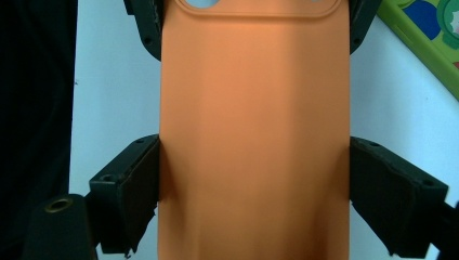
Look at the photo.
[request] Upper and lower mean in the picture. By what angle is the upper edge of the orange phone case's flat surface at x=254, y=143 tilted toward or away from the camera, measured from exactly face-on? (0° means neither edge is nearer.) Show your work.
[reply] Normal (right, down, forward): [0.03, 0.00, -1.00]
Result: 3 degrees toward the camera.
